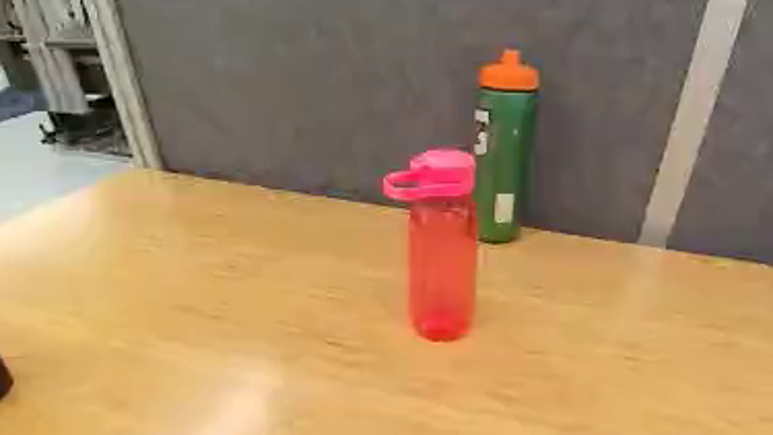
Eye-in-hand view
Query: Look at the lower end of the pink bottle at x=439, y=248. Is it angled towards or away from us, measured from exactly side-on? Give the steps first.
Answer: Ends: lower x=441, y=339; upper x=437, y=149
Axis, upper to lower (right, down, forward): [0.07, 0.94, 0.32]
Result: Away from us.
